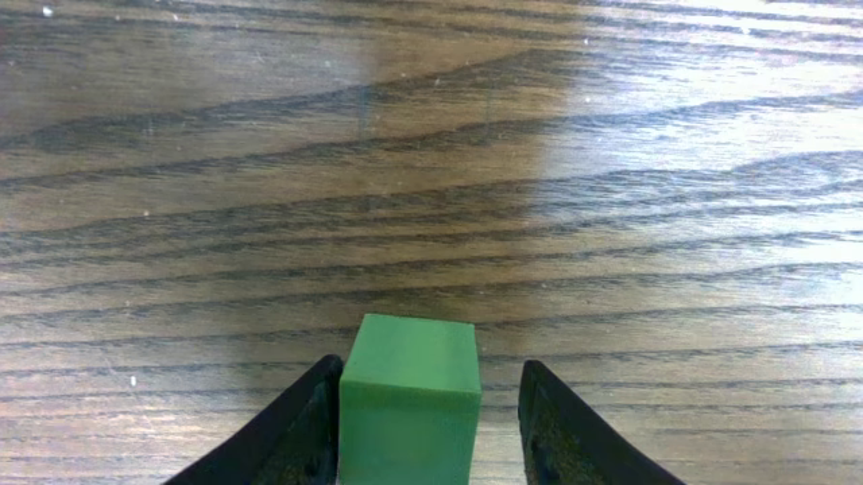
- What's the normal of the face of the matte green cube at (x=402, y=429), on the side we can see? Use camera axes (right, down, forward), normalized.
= x=-0.03, y=0.24, z=-0.97
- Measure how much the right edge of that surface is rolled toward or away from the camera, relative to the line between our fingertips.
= away by 3°
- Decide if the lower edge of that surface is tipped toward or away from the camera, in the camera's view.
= away
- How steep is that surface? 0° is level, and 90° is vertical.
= 4°
